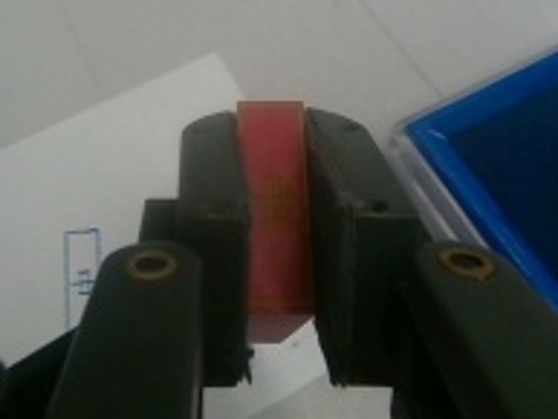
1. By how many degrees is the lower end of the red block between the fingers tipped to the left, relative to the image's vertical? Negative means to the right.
-5
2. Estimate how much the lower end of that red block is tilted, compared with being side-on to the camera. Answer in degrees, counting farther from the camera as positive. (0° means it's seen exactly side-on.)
-23
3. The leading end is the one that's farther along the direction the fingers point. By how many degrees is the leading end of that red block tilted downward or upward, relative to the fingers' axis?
Up by 41°.
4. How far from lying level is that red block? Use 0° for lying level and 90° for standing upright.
2°.
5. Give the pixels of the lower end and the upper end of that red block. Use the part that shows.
(289,342) and (269,101)
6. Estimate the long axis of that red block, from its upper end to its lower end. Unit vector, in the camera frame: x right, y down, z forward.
[0.07, 0.92, -0.39]
